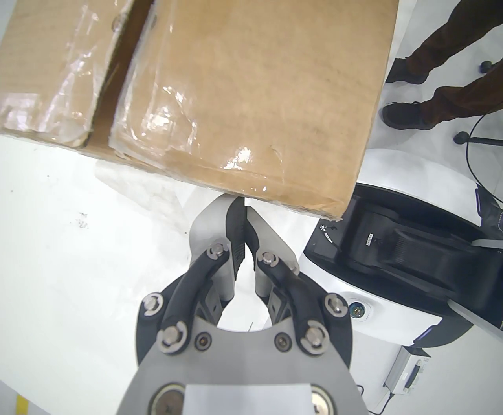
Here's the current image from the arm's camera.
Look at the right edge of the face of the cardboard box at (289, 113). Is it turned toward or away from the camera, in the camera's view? Away
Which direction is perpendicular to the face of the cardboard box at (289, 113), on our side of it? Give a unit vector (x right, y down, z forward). x=0.14, y=0.09, z=-0.99
